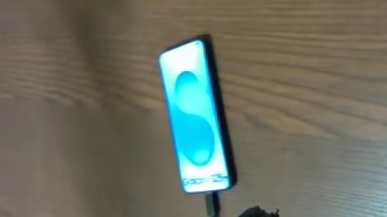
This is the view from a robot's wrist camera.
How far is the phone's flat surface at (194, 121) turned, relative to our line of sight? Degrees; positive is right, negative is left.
-51

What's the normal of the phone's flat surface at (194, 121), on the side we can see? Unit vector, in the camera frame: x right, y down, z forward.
[-0.78, 0.08, -0.62]

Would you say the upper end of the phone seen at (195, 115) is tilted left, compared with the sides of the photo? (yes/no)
yes

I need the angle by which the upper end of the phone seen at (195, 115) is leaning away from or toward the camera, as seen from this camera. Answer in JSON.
{"direction": "away", "degrees": 3}

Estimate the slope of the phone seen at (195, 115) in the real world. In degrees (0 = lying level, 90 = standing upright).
0 degrees

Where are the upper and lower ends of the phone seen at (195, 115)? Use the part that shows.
(182, 37) and (208, 193)

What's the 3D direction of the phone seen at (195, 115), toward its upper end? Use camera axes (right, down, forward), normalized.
[-0.16, -0.99, 0.06]

